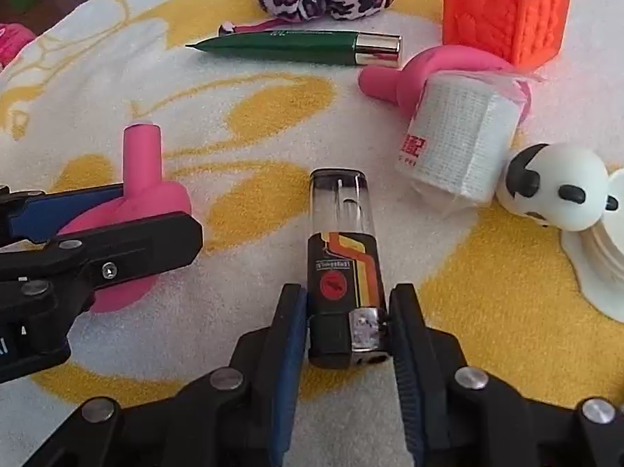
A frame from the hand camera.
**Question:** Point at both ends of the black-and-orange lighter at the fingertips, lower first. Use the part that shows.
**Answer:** [346, 368] and [343, 167]

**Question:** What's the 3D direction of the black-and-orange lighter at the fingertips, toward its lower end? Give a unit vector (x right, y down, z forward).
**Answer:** x=-0.04, y=0.73, z=-0.68

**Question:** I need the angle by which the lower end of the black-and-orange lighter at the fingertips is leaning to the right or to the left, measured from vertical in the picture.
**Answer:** 1 deg to the right

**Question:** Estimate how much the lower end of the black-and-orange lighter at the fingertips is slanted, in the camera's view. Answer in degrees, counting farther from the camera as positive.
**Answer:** -41

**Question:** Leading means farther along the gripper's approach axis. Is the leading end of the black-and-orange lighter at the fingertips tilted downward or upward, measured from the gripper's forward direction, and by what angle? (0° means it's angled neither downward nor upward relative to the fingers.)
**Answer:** 26 deg upward

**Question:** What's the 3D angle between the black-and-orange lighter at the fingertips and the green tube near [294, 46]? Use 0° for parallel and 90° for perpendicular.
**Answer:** 73 deg

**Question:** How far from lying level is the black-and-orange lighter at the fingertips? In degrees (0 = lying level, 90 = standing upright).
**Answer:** 10 deg

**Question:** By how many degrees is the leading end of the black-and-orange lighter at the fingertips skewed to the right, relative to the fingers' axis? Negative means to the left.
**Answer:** -1

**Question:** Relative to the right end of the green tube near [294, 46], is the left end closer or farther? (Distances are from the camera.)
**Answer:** Farther

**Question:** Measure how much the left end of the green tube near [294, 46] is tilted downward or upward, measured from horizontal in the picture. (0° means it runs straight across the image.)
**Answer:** 2 deg upward

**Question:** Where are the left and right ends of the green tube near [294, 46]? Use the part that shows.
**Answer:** [186, 46] and [401, 52]

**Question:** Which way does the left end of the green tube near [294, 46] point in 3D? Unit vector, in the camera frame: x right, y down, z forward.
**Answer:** x=-0.94, y=-0.17, z=0.30

